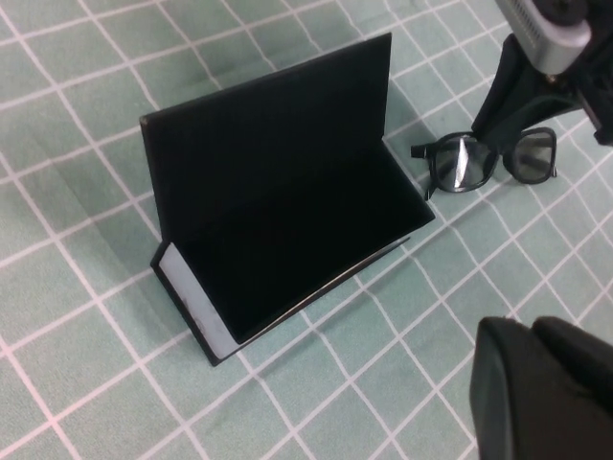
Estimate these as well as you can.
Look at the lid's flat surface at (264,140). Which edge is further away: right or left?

Right.

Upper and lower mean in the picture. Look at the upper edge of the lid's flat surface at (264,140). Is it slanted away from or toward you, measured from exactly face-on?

Toward.

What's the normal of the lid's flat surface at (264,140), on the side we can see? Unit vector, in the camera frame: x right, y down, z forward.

[0.66, 0.53, -0.53]

